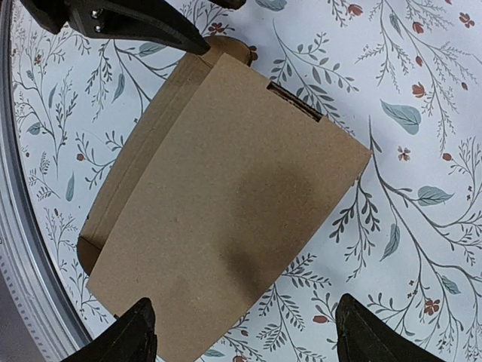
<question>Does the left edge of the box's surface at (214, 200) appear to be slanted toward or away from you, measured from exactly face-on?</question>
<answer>away from me</answer>
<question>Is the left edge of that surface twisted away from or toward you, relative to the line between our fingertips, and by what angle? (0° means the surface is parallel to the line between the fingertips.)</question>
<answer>12 deg away from me</answer>
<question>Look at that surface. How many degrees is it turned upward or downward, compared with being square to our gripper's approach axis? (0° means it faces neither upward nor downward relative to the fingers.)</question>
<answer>23 deg upward</answer>
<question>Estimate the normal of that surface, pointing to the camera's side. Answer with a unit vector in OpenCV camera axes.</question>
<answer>(-0.22, 0.04, -0.97)</answer>
